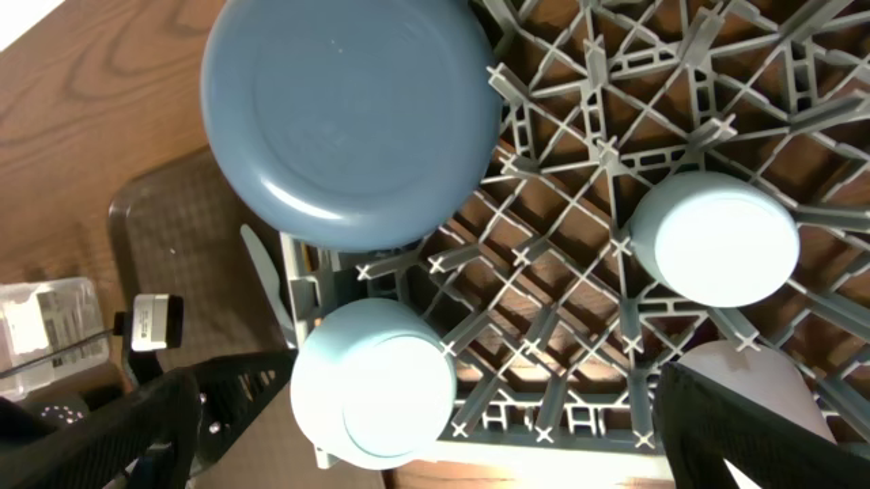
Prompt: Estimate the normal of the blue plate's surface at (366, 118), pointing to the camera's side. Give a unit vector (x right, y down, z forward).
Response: [0.14, 0.09, -0.99]

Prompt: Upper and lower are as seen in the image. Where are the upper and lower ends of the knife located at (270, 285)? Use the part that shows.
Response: (247, 223) and (294, 347)

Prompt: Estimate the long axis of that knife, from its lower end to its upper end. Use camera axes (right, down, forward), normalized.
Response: [-0.39, -0.92, 0.09]

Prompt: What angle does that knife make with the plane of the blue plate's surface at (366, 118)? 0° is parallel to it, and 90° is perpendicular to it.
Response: 13 degrees

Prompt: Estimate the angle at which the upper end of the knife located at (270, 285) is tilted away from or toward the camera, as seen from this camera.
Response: 8 degrees away

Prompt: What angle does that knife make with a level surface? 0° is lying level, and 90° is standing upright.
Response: 1 degree

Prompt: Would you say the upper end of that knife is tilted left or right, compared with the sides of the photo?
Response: left

